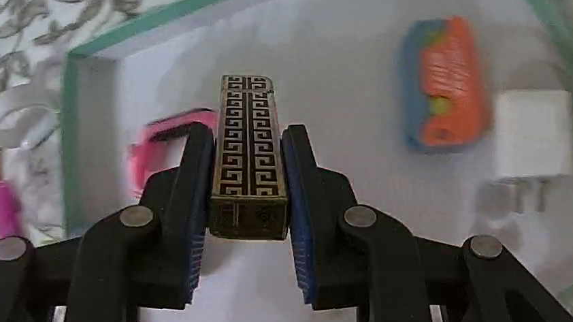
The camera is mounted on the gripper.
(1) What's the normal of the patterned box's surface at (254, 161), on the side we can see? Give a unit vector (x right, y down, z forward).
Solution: [0.03, -0.83, -0.56]
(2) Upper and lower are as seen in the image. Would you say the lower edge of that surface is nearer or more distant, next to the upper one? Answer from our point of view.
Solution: Nearer
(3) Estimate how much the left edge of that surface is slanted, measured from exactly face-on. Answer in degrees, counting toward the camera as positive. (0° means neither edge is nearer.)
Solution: 0
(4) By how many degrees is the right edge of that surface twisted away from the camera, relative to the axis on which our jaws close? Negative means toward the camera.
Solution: -1
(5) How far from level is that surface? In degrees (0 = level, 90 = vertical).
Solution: 45 degrees
